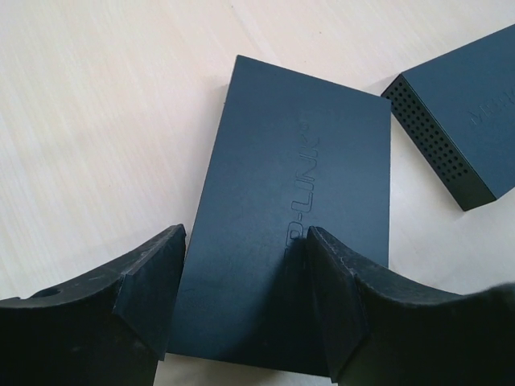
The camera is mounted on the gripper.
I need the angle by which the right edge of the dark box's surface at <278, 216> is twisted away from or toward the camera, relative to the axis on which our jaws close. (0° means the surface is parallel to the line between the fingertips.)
Away by 13°
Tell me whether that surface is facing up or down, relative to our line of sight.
Up
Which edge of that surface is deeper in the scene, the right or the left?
Right
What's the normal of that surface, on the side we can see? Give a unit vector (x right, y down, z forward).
[0.21, -0.33, -0.92]
